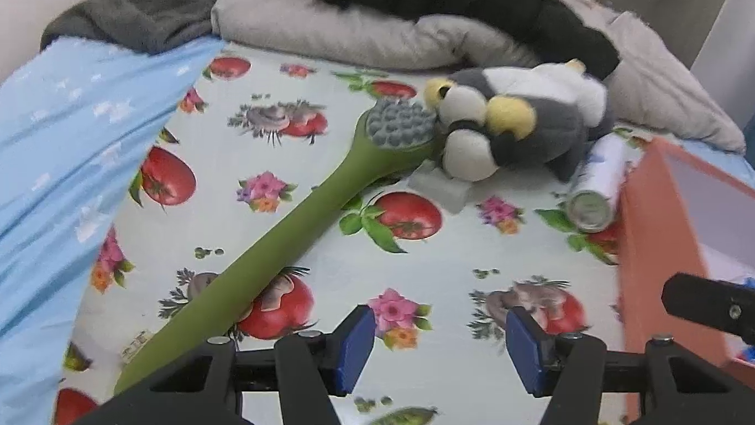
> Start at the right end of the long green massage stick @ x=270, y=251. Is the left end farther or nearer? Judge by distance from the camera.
nearer
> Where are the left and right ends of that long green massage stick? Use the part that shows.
x=125, y=401 and x=432, y=110
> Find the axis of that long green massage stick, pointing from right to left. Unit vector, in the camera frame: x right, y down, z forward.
(-0.50, 0.53, -0.69)
